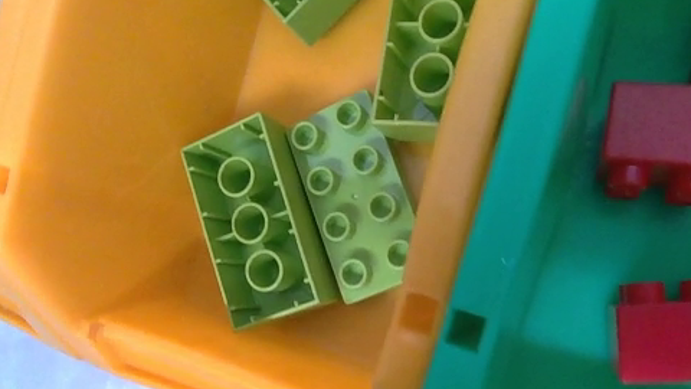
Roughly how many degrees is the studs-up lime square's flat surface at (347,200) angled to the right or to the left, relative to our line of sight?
19 degrees to the left
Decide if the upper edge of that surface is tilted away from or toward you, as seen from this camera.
away from me
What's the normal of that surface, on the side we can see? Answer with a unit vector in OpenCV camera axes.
[-0.32, -0.20, -0.93]
